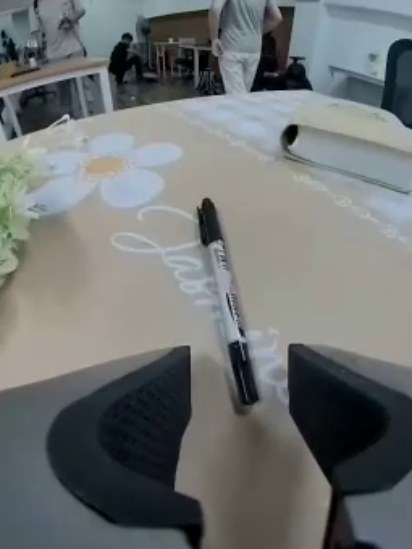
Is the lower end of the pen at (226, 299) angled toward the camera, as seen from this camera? yes
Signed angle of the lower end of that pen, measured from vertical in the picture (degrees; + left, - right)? -13
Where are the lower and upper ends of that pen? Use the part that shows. (252, 405) and (205, 199)
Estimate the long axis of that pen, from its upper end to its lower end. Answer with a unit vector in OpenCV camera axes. x=0.14, y=0.80, z=-0.58
